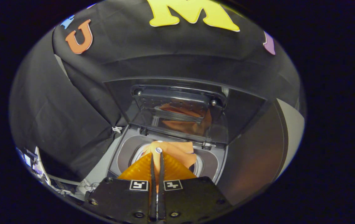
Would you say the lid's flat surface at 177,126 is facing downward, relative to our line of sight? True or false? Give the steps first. Normal (right, down, forward): (-0.23, 0.71, -0.66)
Result: True
